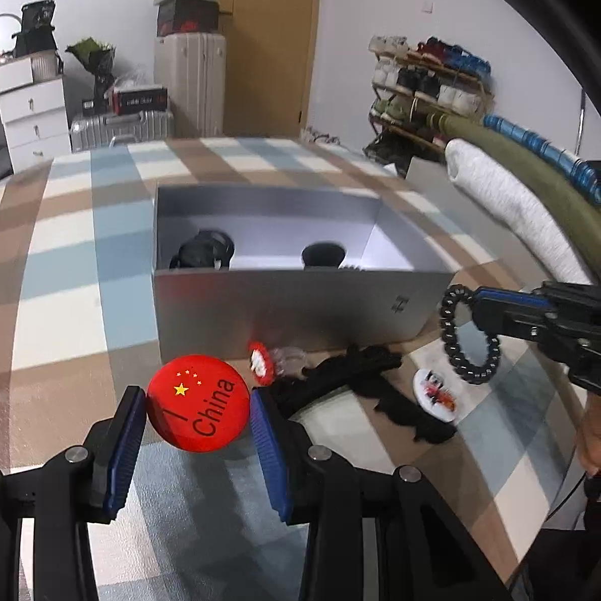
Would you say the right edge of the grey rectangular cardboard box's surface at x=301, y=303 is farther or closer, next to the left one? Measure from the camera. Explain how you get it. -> Normal (right, down, forward): x=0.36, y=0.67, z=-0.65
Result: farther
